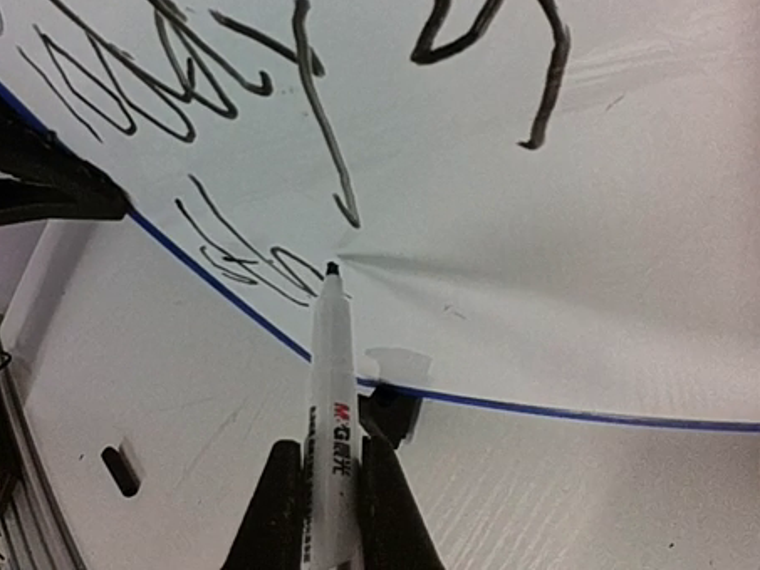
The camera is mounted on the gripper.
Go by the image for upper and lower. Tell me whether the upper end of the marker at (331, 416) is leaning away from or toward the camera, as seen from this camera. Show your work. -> Ends: upper (333, 264); lower (330, 569)
Axis, lower to upper (right, down, forward): x=-0.06, y=-0.60, z=0.80
Result: Away.
